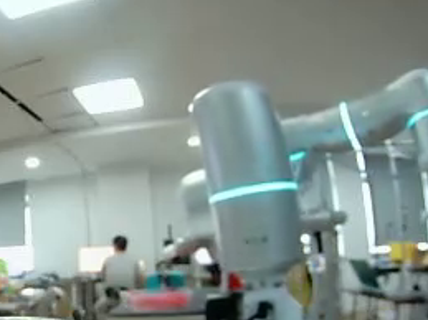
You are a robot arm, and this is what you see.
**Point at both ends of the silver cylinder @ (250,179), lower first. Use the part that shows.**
(261,277) and (226,82)

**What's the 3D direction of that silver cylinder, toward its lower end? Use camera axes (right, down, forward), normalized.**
[0.18, 0.97, -0.19]

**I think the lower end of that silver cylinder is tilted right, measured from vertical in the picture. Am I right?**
Yes.

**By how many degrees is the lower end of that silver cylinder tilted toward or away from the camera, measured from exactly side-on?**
Toward by 8°.

